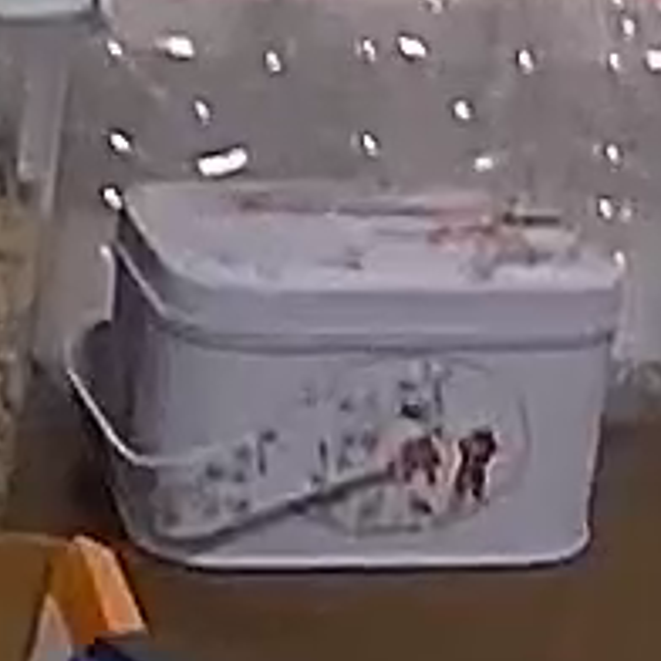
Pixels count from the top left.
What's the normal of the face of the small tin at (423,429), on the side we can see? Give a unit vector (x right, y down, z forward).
[0.33, 0.27, -0.91]

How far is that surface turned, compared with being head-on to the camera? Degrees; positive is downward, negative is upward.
19

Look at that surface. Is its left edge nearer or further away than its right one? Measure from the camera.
nearer

